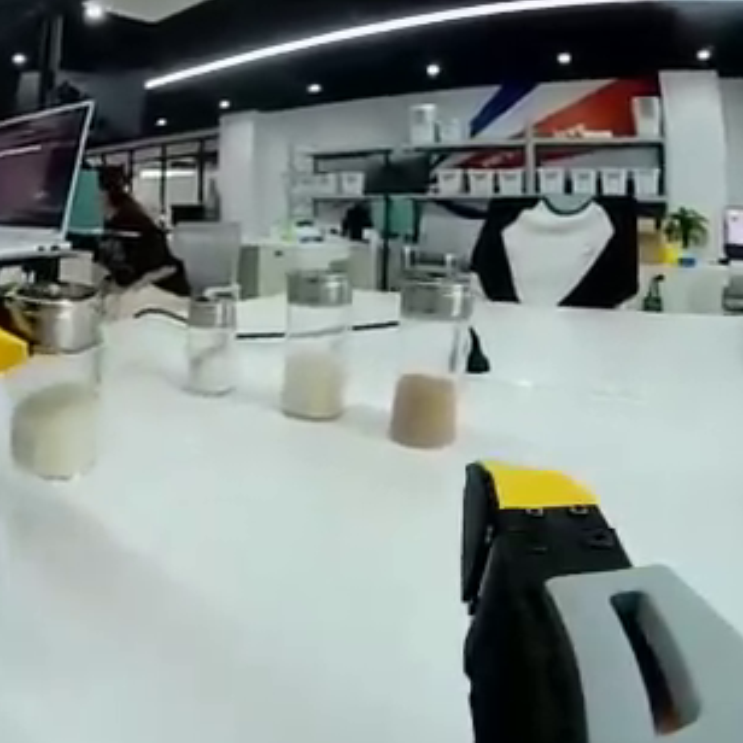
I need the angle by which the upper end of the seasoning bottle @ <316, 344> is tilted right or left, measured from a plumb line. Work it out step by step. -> Ends: upper <319, 270>; lower <311, 419>
Axis, lower to upper (right, down, forward): [0.06, -0.96, -0.27]
Up: [0.07, -0.96, -0.29]
Result: 0°.
